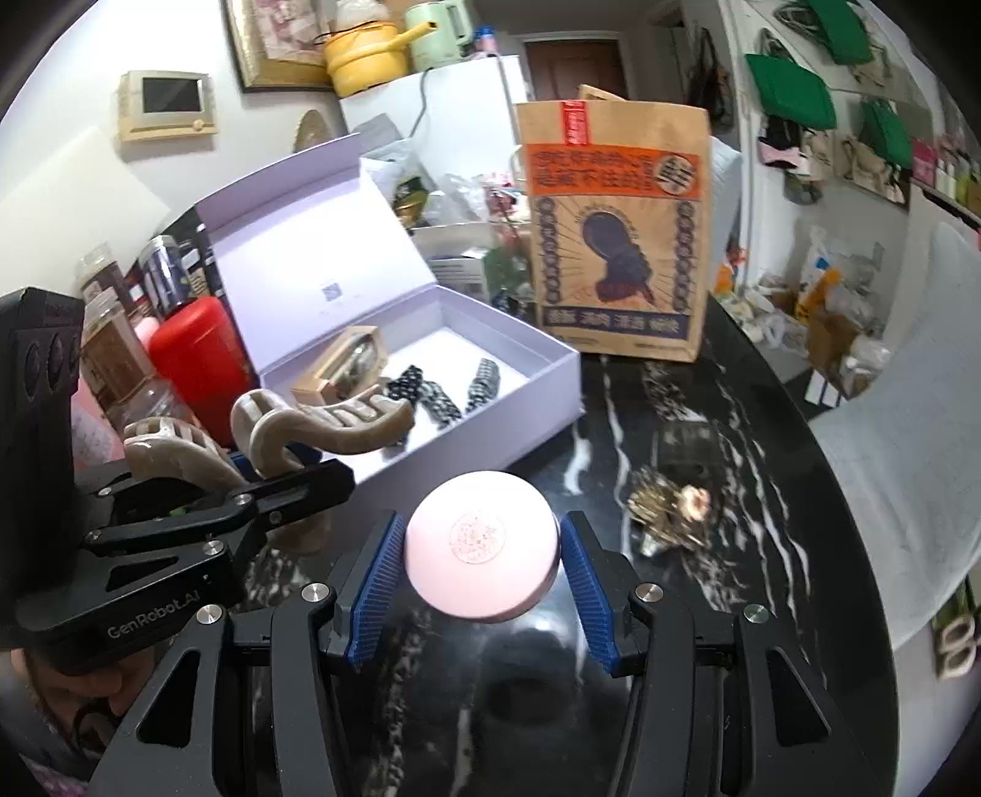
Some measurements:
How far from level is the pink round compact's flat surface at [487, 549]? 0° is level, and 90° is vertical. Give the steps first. Normal (right, down, forward): x=-0.22, y=-0.62, z=-0.76
Up: x=-0.17, y=-0.76, z=-0.63
Result: 11°.
